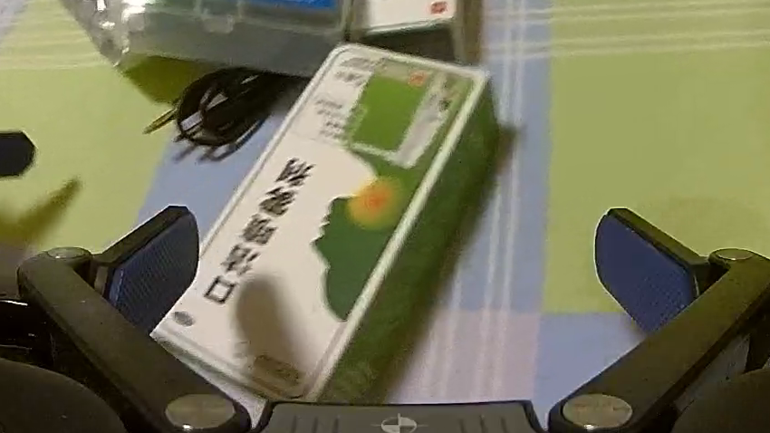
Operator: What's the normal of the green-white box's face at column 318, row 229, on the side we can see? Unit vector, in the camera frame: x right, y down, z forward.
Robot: [-0.20, -0.46, -0.86]
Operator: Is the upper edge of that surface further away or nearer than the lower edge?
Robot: further away
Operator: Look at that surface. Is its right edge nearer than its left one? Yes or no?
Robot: yes
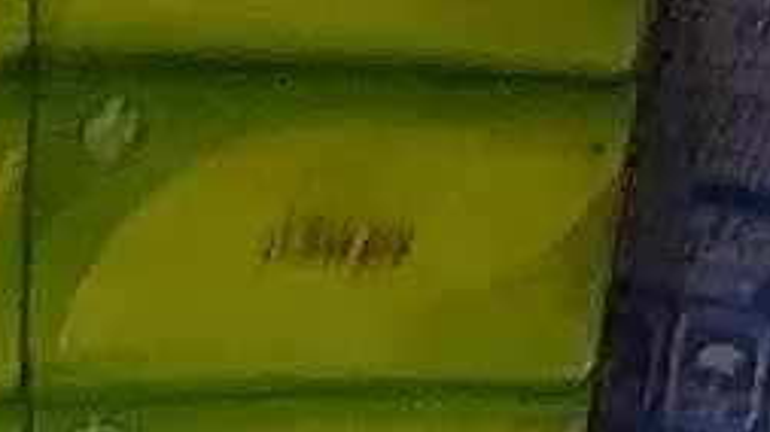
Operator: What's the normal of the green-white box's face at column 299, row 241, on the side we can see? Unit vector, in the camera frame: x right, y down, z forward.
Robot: [0.25, 0.20, -0.95]
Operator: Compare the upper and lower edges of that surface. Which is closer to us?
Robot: upper
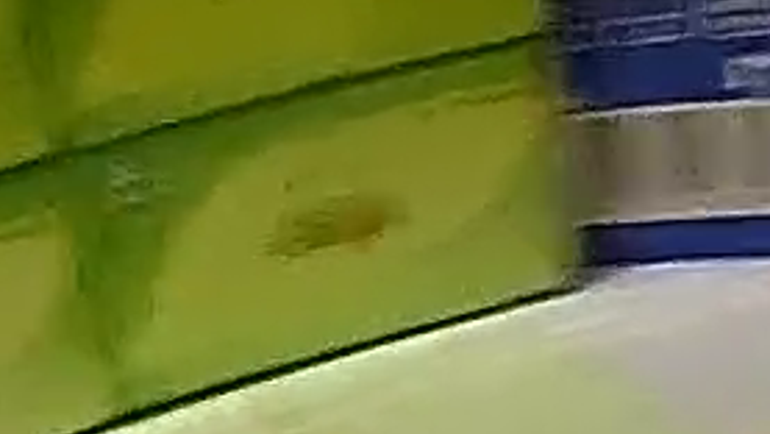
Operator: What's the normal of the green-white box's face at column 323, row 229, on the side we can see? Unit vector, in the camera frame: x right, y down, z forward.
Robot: [0.31, 0.17, -0.94]
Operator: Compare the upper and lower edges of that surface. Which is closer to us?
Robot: upper
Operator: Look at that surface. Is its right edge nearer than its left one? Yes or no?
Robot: no
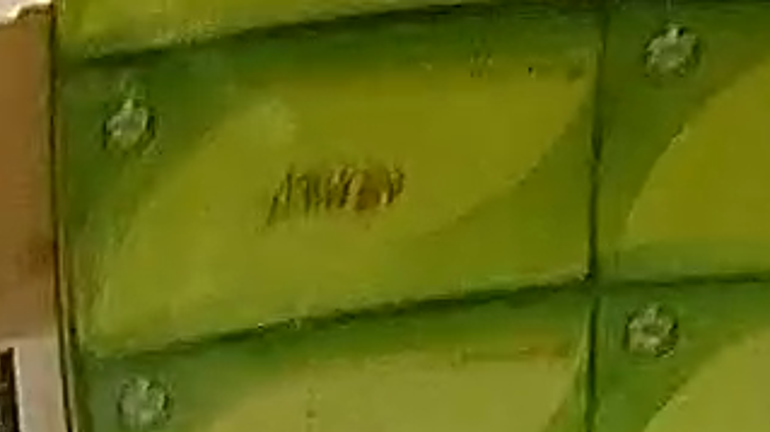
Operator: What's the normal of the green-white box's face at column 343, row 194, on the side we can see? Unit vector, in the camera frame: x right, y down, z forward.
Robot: [0.02, 0.16, -0.99]
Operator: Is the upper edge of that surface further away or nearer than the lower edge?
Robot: nearer
